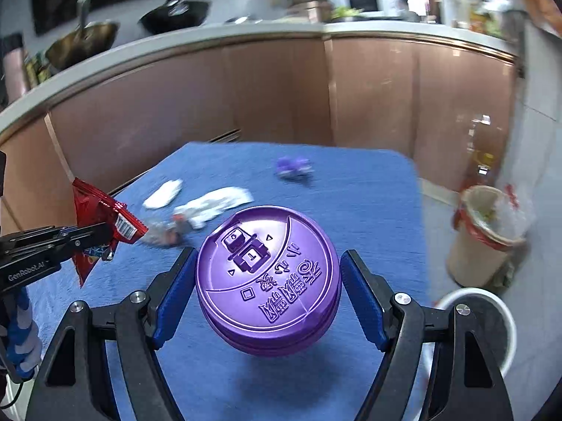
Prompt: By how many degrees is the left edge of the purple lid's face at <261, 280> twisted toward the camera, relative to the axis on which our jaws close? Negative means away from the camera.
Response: -7

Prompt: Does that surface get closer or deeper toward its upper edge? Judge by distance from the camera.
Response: deeper

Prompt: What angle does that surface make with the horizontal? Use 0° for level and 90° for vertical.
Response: 15 degrees

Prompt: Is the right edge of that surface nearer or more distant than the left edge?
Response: nearer

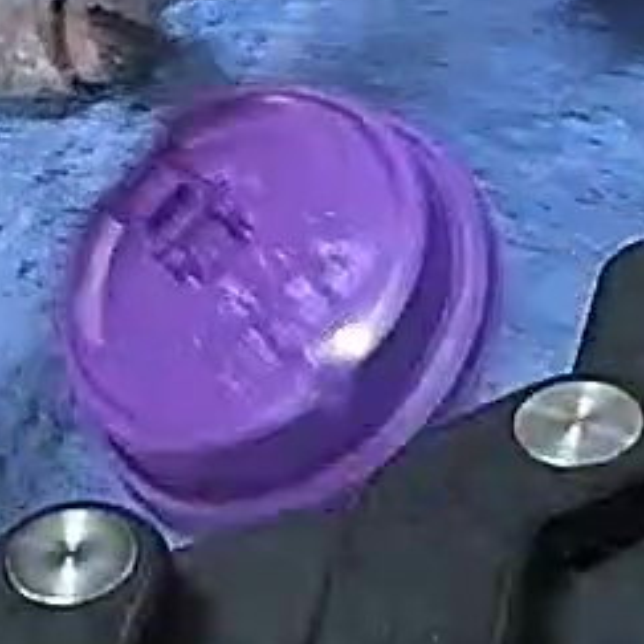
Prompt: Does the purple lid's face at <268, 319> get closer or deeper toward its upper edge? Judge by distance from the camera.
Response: deeper

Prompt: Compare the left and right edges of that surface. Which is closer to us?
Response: the right edge

